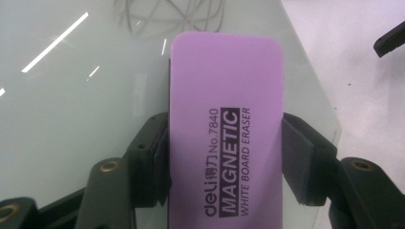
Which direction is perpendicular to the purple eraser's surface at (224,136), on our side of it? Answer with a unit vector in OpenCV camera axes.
x=0.12, y=-0.07, z=-0.99
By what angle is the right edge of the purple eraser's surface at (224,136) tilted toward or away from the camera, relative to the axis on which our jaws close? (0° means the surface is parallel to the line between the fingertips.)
away by 7°
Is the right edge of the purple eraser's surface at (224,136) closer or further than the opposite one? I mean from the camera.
further
